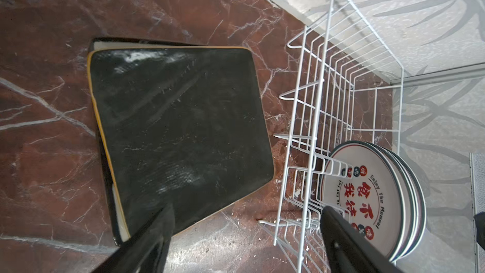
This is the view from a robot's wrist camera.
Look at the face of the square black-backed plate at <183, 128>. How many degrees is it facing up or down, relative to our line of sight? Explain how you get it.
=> Normal (right, down, forward): x=0.54, y=0.07, z=-0.84
Result: down by 2 degrees
